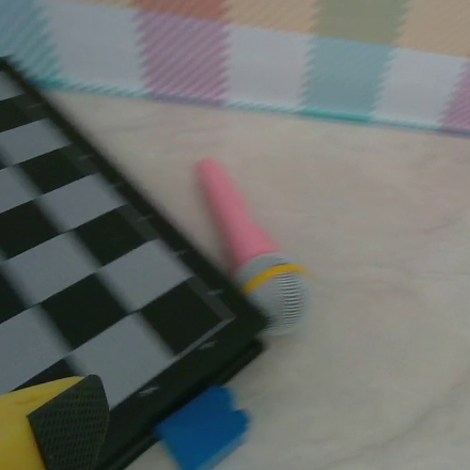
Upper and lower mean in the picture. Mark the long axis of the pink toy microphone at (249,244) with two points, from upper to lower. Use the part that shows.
(201,160) and (297,326)
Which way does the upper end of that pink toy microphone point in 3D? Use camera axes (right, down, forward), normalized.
x=-0.32, y=-0.59, z=0.74
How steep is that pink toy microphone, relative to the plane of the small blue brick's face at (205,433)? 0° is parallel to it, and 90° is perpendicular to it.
13 deg
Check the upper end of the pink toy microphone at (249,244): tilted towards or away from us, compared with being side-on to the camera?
away from us
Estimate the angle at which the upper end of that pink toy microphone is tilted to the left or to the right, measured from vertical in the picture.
30 deg to the left
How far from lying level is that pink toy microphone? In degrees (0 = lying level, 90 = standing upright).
12 deg
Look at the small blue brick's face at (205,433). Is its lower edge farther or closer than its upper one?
closer
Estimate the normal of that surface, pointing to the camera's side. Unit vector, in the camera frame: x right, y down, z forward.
x=0.05, y=-0.63, z=-0.78
